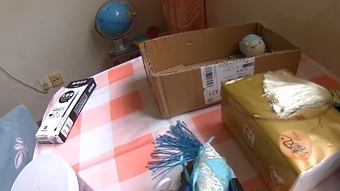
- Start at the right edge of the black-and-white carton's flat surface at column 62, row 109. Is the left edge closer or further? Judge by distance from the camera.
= further
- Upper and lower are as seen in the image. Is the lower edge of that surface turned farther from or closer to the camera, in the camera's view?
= closer
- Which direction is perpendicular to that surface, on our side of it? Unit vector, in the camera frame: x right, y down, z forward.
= (-0.15, -0.79, -0.60)
